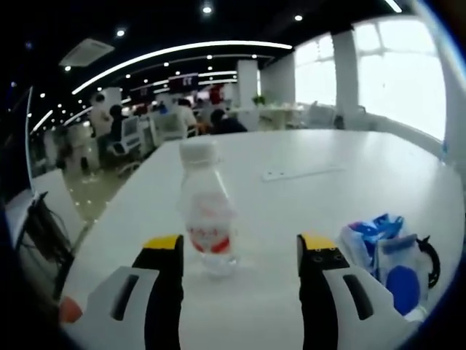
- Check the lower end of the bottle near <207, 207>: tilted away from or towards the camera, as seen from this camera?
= Away.
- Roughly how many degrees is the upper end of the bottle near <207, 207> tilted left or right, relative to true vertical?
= 2° right.
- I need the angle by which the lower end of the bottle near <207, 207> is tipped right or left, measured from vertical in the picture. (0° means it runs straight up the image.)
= 11° right.
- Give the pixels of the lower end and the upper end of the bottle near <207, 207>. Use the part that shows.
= <223, 276> and <196, 137>
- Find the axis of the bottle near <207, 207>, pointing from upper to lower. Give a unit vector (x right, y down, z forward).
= (0.09, 0.95, 0.29)
